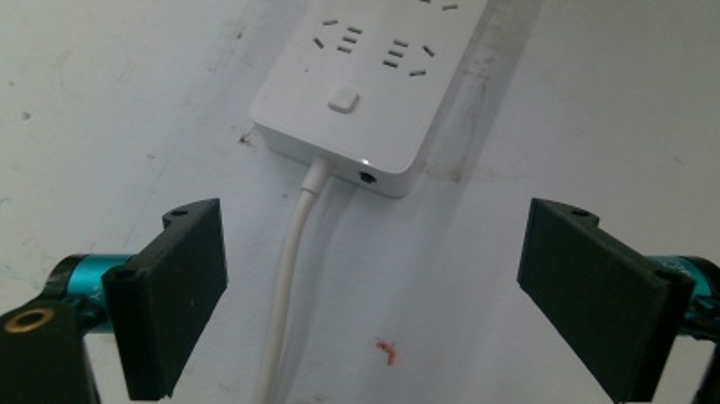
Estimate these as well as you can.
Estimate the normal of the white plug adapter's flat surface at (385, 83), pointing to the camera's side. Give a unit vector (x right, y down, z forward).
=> (-0.08, -0.34, -0.94)
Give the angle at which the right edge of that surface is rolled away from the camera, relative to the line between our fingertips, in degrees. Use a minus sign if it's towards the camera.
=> -7
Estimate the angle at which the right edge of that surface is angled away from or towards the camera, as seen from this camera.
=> towards by 2°
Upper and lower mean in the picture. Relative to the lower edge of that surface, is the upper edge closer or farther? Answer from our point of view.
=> farther
